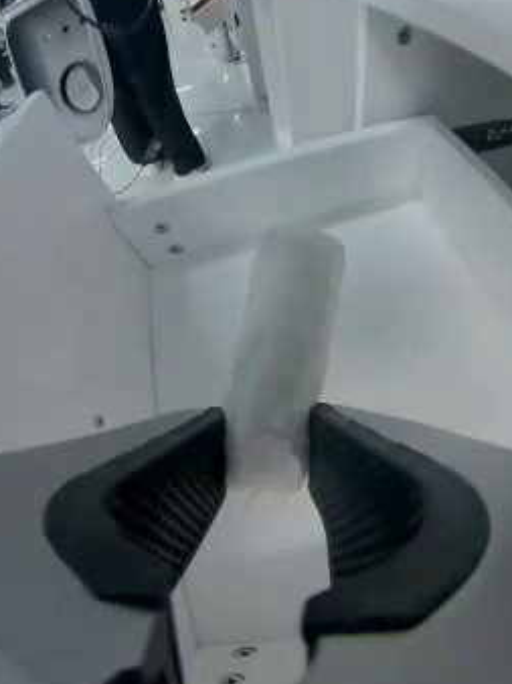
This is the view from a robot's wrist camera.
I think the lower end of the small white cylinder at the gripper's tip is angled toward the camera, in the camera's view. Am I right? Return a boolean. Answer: false
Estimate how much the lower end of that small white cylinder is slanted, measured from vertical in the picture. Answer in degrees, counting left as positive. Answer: 10
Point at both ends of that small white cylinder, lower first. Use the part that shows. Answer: (256, 498) and (303, 226)
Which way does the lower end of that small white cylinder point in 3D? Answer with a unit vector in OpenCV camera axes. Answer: x=-0.16, y=0.97, z=0.18
